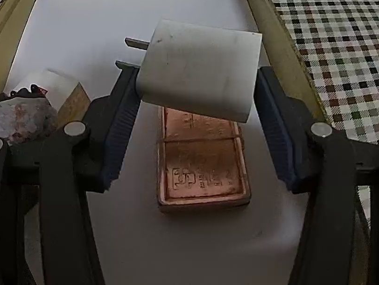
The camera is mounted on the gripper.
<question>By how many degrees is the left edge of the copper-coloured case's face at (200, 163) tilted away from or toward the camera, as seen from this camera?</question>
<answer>away from the camera by 1 degree</answer>
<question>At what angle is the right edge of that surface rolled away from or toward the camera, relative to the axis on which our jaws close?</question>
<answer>toward the camera by 3 degrees</answer>
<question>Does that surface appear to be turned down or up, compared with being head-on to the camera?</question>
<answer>up</answer>
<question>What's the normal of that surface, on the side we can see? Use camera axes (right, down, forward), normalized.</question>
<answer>(-0.05, -0.39, -0.92)</answer>
